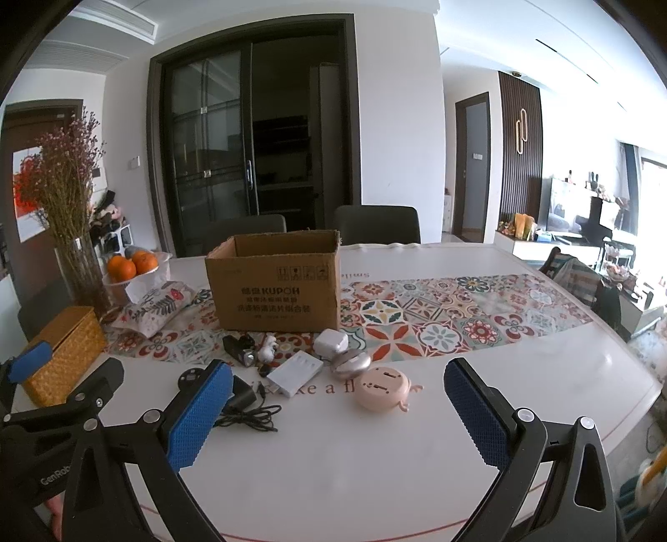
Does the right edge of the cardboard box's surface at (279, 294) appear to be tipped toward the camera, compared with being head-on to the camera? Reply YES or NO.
YES
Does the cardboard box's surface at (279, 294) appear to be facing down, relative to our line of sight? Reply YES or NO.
YES
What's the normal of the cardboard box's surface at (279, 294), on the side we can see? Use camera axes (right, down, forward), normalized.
[-0.07, 0.41, -0.91]
